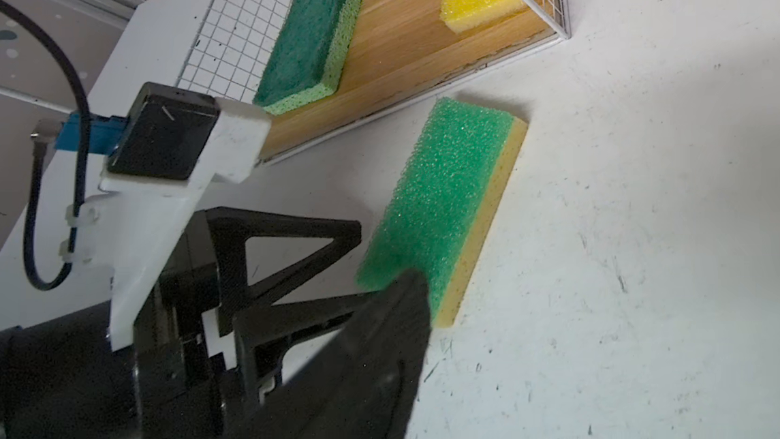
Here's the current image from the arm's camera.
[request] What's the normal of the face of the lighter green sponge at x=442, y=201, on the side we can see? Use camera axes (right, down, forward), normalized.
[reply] (-0.70, -0.24, -0.67)
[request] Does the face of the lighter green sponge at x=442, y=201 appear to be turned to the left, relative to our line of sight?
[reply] Yes
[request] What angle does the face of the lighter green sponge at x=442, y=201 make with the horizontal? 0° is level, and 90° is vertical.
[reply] 1 deg
